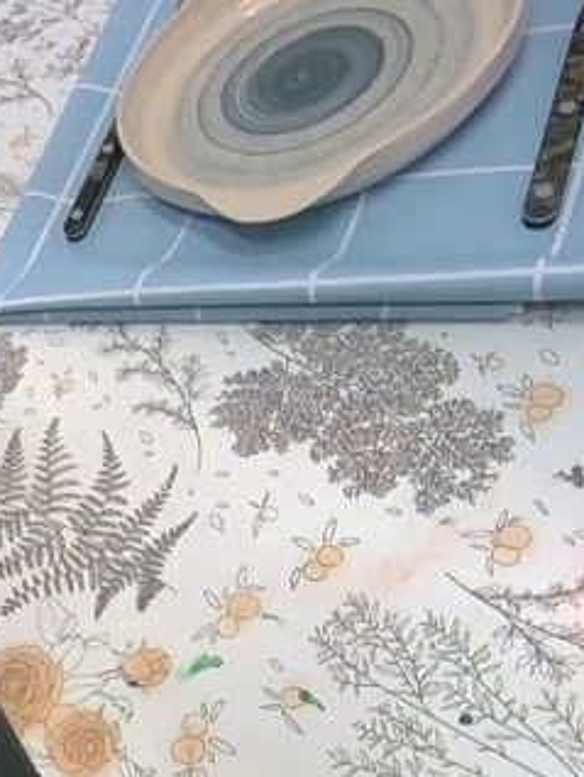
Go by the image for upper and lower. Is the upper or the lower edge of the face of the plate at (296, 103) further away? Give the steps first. Normal (right, down, forward): x=-0.22, y=-0.62, z=-0.76
Result: Upper.
